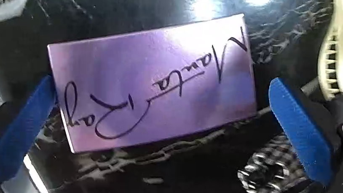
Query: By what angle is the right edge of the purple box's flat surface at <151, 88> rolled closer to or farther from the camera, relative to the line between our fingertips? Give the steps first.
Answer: Normal (right, down, forward): x=0.21, y=0.24, z=-0.95
Line between the fingertips: x=1.00, y=-0.01, z=0.06
Result: farther by 9 degrees
